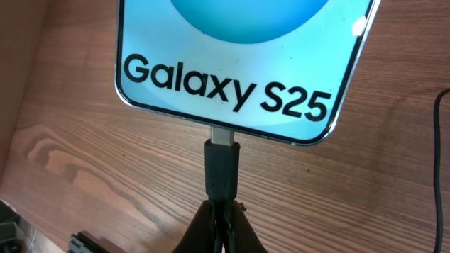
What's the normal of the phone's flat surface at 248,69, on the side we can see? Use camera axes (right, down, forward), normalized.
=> x=-0.16, y=0.24, z=-0.96
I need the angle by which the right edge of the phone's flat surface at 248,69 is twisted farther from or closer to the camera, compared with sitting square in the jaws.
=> 10 degrees closer
